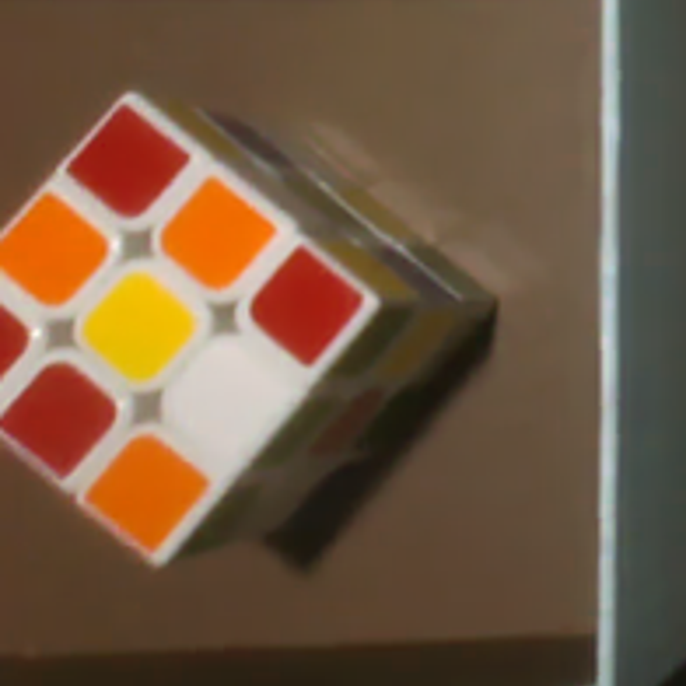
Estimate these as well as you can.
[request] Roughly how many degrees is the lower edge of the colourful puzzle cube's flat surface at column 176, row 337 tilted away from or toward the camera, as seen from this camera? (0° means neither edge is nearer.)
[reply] toward by 1 degree
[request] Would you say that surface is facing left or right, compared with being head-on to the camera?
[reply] left
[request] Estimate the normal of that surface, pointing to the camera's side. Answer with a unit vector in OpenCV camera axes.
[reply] (-0.38, 0.00, -0.92)
